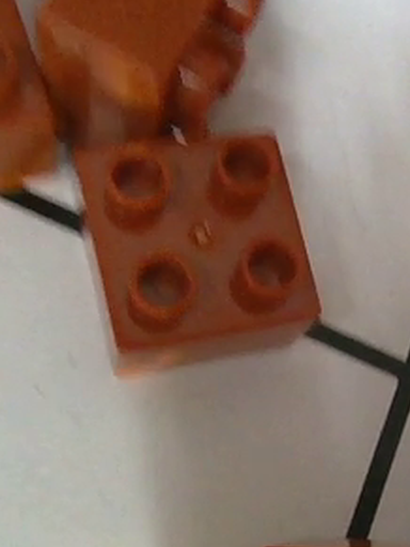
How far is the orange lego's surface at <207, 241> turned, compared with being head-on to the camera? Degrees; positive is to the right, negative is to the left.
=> 7
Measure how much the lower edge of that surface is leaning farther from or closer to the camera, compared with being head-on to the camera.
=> 18° closer to the camera
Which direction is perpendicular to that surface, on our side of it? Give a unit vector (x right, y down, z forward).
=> x=0.11, y=-0.27, z=-0.96
